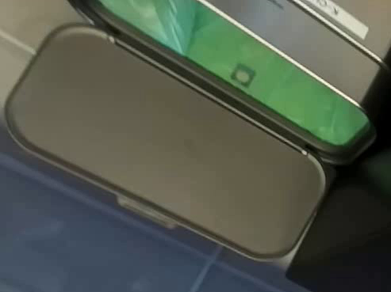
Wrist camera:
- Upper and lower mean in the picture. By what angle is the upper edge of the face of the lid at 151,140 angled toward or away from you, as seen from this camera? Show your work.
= Normal (right, down, forward): (-0.07, 0.00, -1.00)
Result: 0 degrees.
